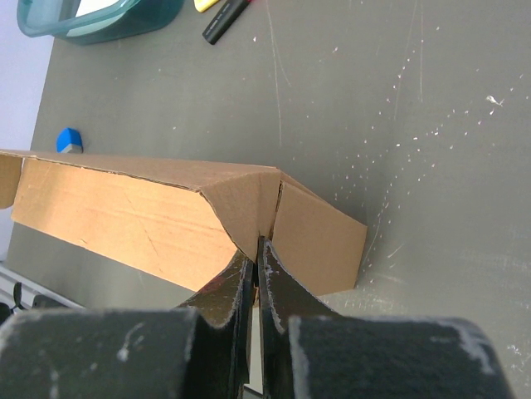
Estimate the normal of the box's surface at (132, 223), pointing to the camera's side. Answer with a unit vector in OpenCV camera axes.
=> [-0.50, -0.16, -0.85]
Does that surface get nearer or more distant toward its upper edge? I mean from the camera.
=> More distant.
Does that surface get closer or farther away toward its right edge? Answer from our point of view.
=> Closer.
